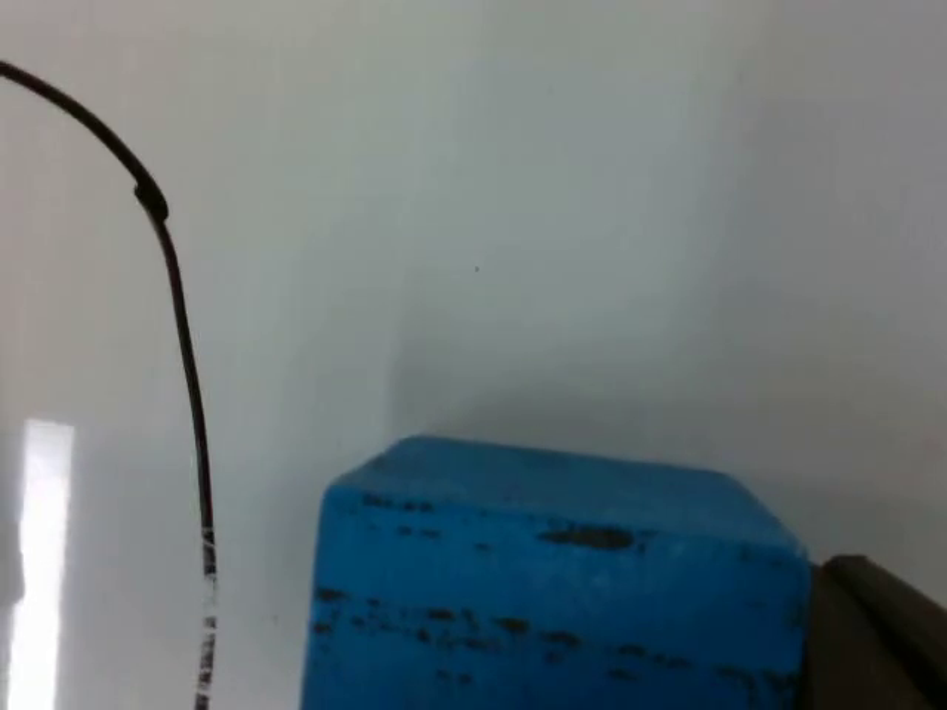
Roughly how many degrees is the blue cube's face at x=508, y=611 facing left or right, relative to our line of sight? 7° left
